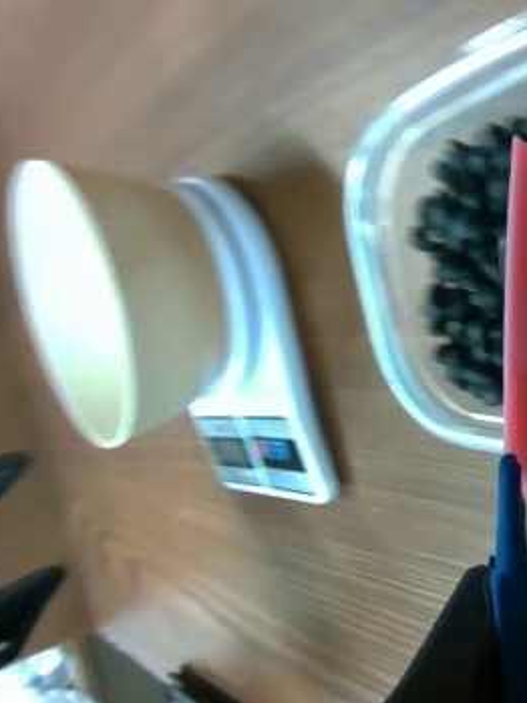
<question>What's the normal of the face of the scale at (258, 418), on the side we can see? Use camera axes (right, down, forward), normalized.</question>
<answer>x=-0.84, y=0.32, z=-0.44</answer>
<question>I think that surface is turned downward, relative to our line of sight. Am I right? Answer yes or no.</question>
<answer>Yes.</answer>
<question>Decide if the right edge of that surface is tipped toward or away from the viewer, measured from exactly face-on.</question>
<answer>Toward.</answer>
